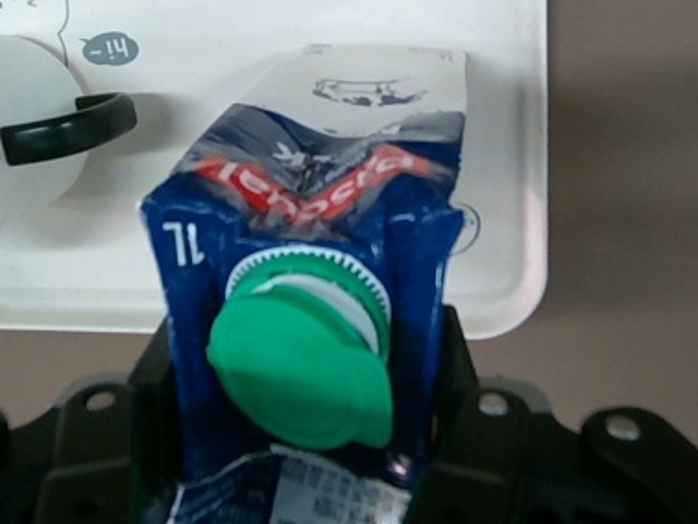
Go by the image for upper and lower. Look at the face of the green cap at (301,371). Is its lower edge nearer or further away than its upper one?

Further away.

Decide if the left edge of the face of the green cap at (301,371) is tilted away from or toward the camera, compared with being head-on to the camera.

Away from the camera.

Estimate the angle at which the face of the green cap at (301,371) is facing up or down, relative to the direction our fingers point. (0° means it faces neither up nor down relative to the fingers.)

Down by 6°.

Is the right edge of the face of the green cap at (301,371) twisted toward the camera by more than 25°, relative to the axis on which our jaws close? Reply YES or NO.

NO

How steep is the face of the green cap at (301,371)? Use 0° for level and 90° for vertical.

6°.

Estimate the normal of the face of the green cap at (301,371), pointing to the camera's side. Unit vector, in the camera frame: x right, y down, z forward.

[-0.25, 0.43, -0.87]

